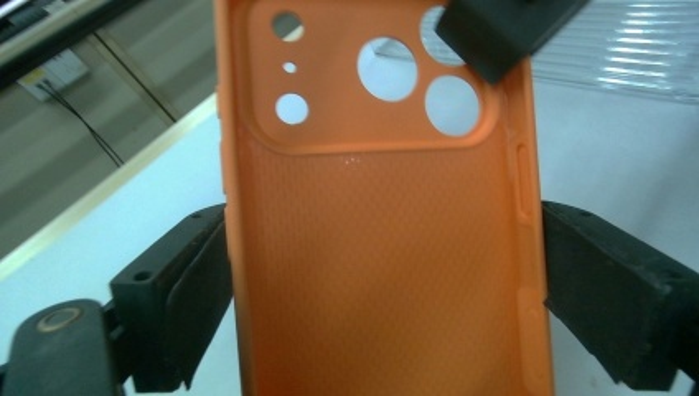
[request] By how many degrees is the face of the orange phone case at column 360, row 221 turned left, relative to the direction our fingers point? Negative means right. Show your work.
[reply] Normal (right, down, forward): [0.04, -0.09, -1.00]
Fingers: [0.00, -0.30, 0.95]
Result: -2
